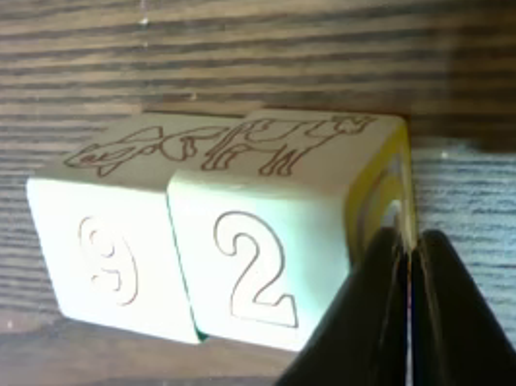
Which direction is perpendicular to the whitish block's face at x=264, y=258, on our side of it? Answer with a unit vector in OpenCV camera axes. (-0.50, 0.43, -0.75)
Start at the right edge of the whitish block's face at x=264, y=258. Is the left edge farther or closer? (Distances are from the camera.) Farther.
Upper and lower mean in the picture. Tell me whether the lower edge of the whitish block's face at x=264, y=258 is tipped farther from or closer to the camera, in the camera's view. Farther from the camera.
